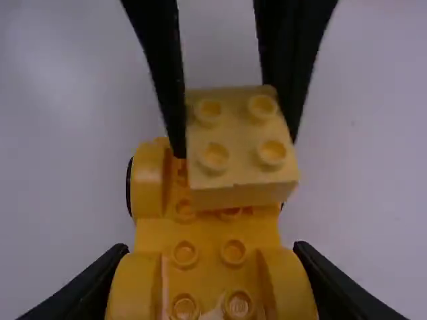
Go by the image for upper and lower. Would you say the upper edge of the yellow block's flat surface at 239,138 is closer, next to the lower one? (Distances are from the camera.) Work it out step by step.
Normal (right, down, forward): (0.01, -0.43, -0.90)
Result: No
